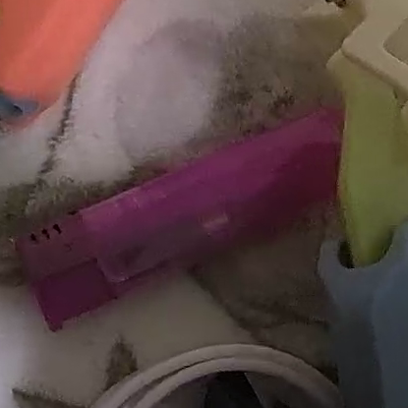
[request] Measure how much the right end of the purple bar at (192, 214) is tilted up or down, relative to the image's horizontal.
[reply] 24° up.
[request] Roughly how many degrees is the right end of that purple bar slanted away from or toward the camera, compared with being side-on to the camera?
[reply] 20° away.
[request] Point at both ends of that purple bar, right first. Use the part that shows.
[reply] (353, 139) and (29, 286)
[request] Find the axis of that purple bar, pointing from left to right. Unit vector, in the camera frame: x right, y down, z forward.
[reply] (0.86, -0.39, 0.33)
